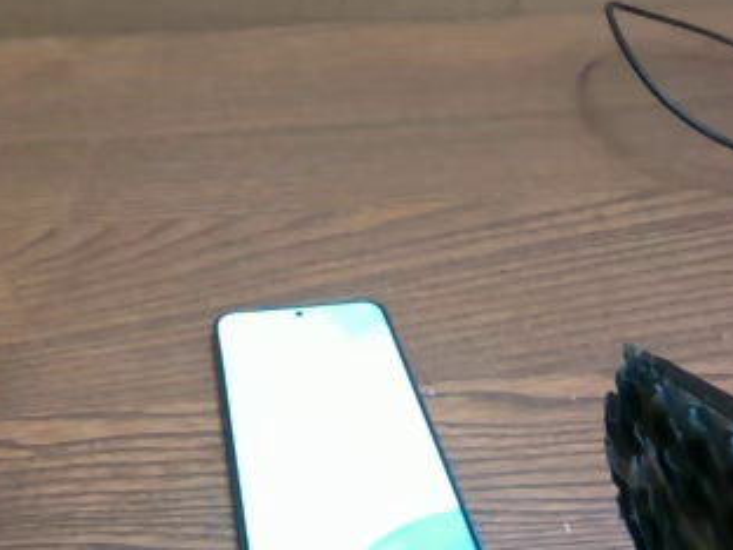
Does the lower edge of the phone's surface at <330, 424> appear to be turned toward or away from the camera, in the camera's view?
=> toward the camera
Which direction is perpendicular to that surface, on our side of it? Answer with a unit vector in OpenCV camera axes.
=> x=0.07, y=-0.73, z=-0.68
